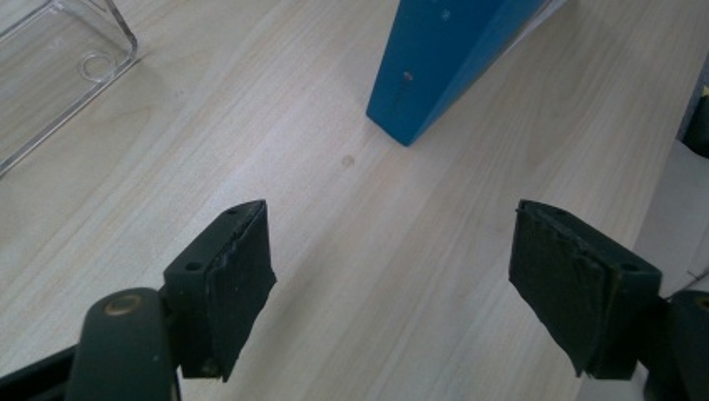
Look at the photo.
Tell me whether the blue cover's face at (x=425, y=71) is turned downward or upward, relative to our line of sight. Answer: downward
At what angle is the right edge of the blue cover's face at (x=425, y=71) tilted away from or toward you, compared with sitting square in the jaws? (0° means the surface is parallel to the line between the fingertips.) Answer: toward me by 37°
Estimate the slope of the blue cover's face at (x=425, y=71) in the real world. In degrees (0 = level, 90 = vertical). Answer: 89°
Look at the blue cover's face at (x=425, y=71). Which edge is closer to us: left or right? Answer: the right edge
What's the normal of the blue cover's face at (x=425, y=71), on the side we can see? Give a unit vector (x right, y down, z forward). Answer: x=-0.60, y=0.75, z=-0.29
